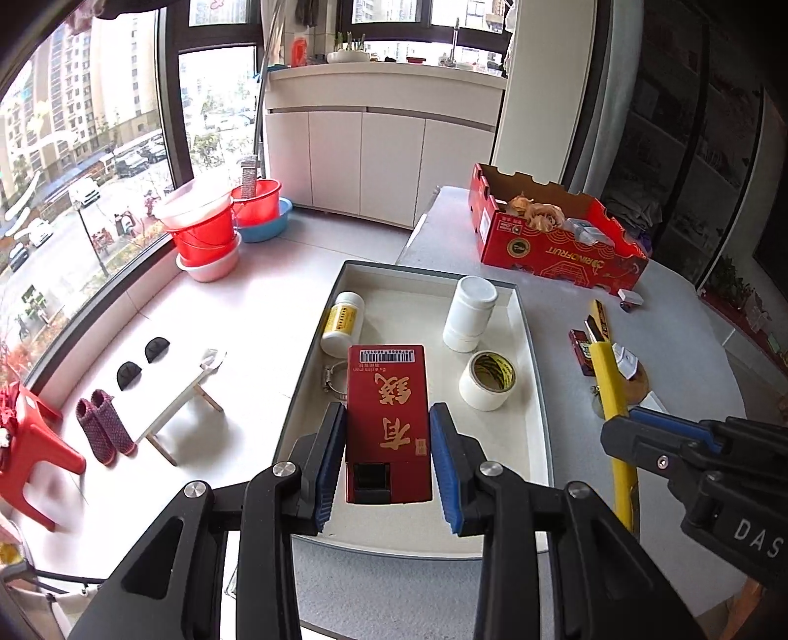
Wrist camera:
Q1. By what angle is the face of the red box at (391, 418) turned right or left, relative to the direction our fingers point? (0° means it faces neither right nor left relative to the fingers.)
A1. 3° right

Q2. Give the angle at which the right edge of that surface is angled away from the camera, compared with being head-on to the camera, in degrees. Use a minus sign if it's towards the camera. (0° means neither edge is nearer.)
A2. 4

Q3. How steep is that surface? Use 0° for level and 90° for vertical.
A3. 12°

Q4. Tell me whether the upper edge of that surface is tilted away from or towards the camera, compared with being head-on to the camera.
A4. Away

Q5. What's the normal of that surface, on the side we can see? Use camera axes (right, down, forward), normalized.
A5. (0.08, -0.53, -0.85)

